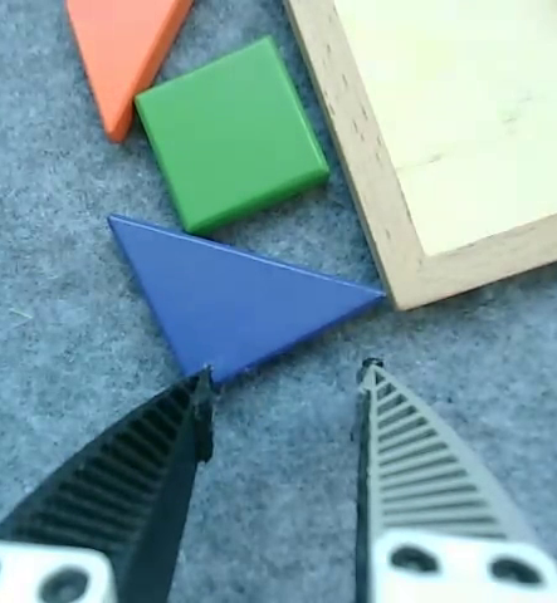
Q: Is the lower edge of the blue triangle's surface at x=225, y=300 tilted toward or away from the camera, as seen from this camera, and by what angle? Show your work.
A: Normal (right, down, forward): x=-0.03, y=-0.08, z=-1.00
Result: Toward by 5°
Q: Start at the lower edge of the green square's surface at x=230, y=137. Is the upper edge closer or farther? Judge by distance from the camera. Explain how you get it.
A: Normal (right, down, forward): x=-0.03, y=-0.09, z=-1.00
Result: Farther
